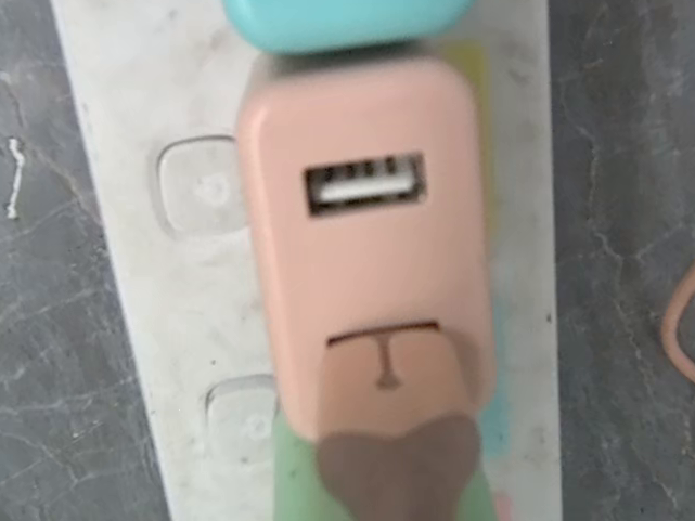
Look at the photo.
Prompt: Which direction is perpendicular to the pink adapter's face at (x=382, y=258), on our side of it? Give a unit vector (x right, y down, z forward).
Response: (0.05, 0.32, -0.95)

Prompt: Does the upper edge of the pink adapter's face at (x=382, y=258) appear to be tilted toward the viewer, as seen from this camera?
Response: Yes.

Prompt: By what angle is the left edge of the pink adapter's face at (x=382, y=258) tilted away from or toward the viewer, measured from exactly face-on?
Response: 6° toward.

